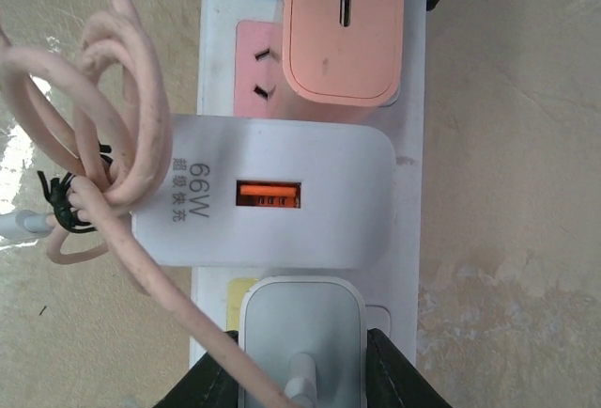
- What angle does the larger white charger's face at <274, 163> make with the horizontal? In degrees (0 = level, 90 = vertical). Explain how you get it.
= Normal (right, down, forward): x=0.12, y=-0.08, z=-0.99
Up: x=0.28, y=-0.11, z=-0.95
Result: 9°
